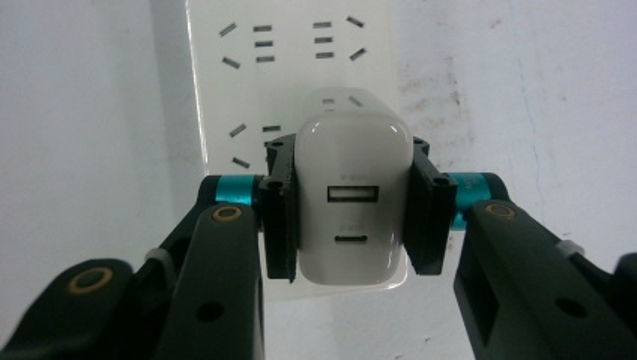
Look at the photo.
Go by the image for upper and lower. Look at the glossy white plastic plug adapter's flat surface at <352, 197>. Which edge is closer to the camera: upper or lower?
the upper edge
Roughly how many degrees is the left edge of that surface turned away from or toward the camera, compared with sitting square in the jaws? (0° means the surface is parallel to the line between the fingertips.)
away from the camera by 2 deg
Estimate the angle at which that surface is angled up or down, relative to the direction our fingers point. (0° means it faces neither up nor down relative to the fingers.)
down by 1 deg
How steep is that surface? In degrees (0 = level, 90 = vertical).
16 deg
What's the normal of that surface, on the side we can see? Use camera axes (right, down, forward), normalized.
(-0.03, 0.32, -0.95)
